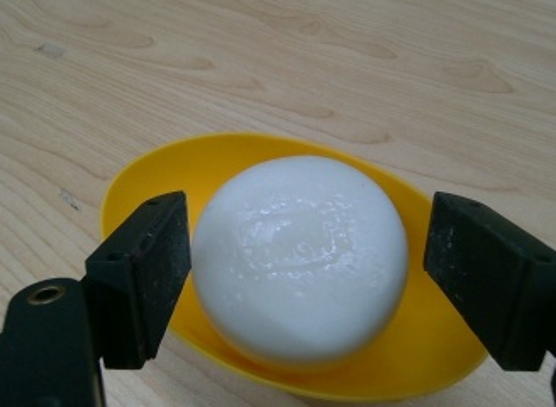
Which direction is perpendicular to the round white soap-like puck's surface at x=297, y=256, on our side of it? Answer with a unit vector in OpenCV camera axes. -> [-0.10, -0.46, -0.88]
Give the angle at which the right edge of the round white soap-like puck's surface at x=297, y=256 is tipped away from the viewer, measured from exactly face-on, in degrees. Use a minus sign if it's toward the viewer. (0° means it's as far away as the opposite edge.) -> -3
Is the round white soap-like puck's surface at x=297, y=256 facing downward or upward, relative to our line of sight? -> Up.
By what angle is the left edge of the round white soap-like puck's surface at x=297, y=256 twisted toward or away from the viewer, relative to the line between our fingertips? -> 6° away.
